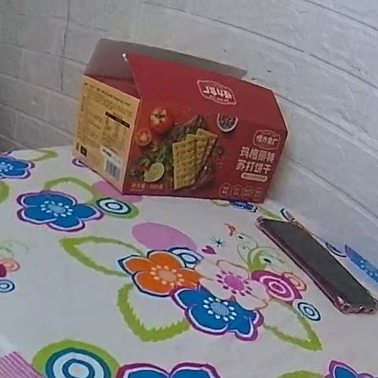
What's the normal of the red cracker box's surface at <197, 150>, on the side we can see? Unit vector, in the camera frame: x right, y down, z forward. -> [0.56, 0.42, -0.71]
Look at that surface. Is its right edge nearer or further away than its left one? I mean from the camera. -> further away
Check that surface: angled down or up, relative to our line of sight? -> down
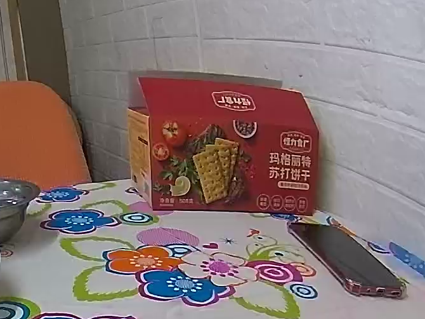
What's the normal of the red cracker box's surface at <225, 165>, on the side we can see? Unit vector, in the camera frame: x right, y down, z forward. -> [0.33, 0.17, -0.93]
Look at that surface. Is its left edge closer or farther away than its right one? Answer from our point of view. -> closer
